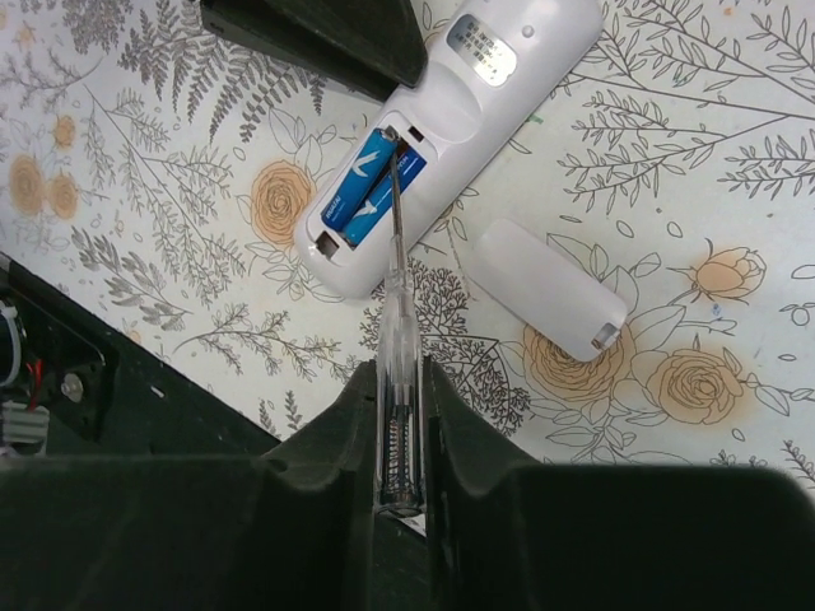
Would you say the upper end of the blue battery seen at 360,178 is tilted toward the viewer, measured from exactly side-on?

yes

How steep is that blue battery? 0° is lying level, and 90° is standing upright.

1 degree

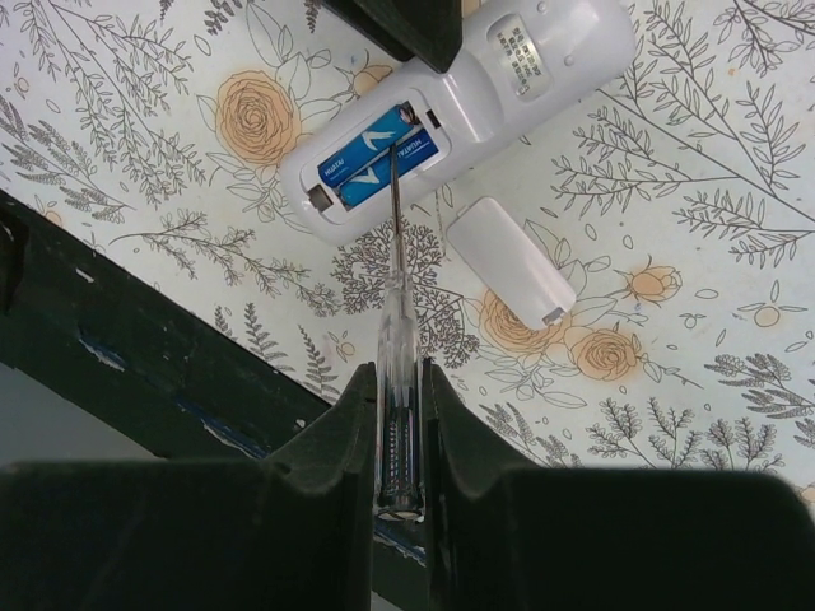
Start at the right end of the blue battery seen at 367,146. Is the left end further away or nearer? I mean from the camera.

further away

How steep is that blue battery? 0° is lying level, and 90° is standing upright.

1 degree

